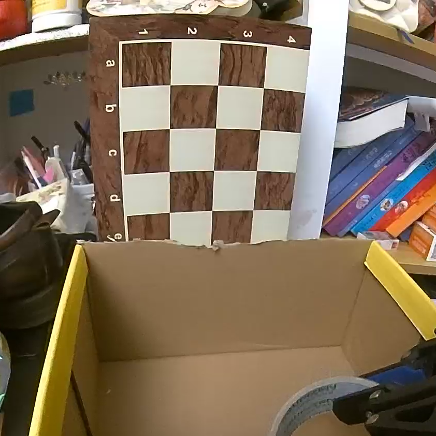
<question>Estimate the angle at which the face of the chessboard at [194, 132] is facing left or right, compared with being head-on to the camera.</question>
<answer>8° right</answer>
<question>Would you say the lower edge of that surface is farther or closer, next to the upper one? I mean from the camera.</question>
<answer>farther</answer>
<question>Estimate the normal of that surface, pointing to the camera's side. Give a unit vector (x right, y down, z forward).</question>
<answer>x=0.19, y=0.36, z=-0.92</answer>
